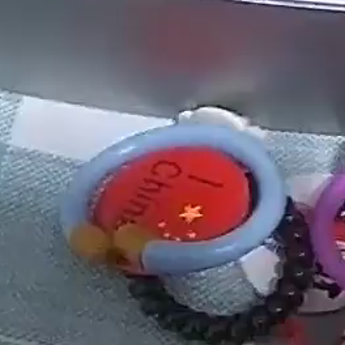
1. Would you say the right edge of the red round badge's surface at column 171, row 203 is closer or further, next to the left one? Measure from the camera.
closer
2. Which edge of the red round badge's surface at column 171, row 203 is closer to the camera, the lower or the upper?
lower
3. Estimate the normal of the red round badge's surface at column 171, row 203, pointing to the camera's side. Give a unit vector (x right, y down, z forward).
[-0.31, -0.60, -0.74]
